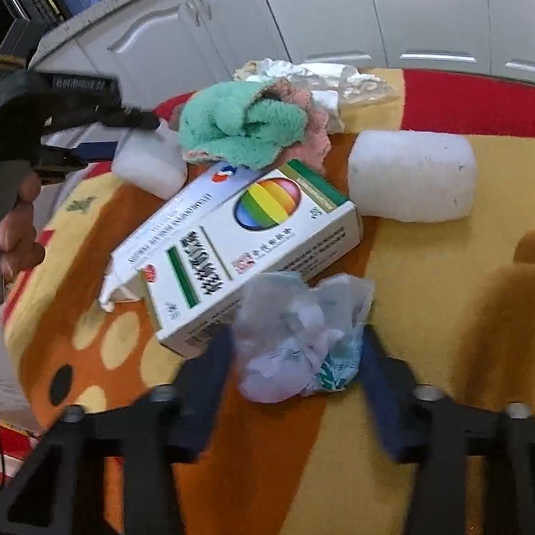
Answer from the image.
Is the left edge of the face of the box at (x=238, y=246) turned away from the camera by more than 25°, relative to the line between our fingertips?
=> No
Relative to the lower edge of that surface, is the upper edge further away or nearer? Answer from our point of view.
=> Further away
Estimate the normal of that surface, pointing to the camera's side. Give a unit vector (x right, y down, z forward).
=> (-0.33, -0.52, -0.79)
